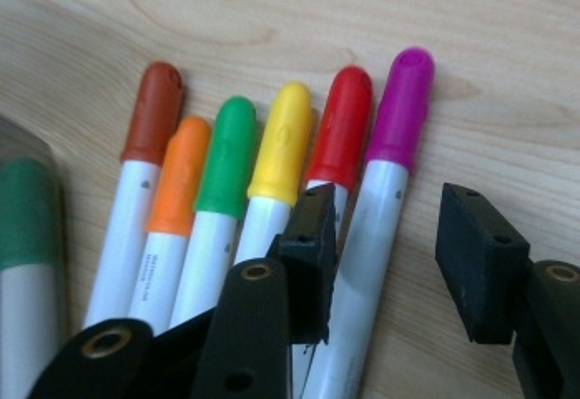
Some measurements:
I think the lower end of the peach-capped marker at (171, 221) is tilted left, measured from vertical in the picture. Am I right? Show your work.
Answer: Ends: lower (146, 334); upper (194, 116)
Result: Yep.
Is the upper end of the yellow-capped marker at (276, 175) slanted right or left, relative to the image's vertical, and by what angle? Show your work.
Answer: Ends: upper (302, 84); lower (250, 265)
Result: Right by 16°.
